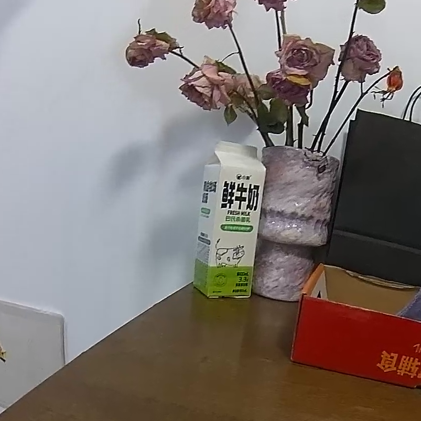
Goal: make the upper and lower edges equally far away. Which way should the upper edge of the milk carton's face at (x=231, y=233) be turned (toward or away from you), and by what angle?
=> Turn it away from me by 8 degrees.
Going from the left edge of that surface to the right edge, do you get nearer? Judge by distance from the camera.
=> No.
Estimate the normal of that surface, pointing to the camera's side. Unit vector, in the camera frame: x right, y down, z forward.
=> (0.32, 0.07, -0.94)
